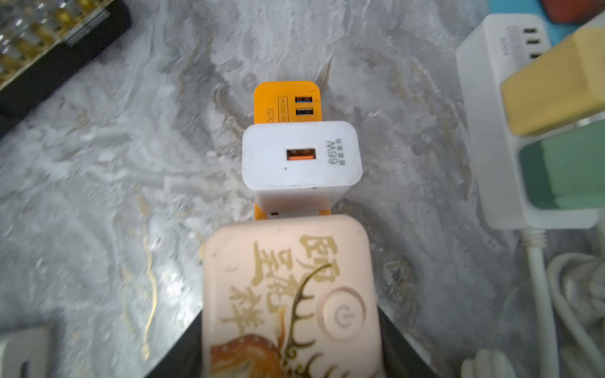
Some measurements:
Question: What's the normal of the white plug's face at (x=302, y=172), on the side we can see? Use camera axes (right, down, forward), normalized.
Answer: x=0.07, y=-0.27, z=-0.96

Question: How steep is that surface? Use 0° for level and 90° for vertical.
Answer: 5°

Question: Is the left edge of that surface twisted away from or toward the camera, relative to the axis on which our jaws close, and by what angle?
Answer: 2° toward

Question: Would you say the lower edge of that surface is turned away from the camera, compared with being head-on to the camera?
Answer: no

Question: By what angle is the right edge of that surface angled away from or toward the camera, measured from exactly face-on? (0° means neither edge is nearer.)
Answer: 4° away

